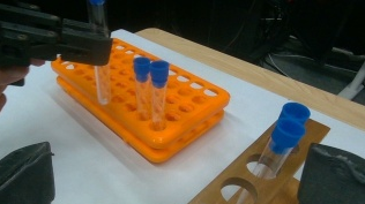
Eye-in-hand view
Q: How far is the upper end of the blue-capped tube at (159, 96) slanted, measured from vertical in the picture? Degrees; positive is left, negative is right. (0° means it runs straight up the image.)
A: -2
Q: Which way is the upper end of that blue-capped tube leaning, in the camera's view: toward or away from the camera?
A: Toward.
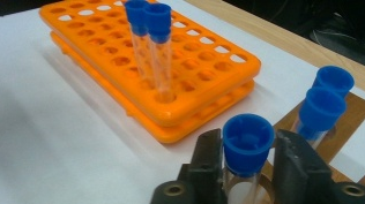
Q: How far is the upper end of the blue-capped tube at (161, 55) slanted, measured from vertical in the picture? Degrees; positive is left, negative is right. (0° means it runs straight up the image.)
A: 4
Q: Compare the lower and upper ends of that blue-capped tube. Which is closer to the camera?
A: Upper.
